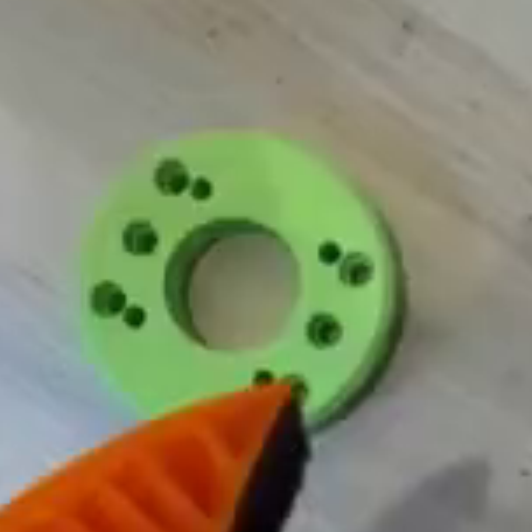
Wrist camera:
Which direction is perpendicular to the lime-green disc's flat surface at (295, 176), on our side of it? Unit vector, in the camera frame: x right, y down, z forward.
[-0.20, -0.18, -0.96]
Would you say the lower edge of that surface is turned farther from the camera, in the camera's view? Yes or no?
no
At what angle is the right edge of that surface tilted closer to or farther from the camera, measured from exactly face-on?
closer to the camera by 10 degrees
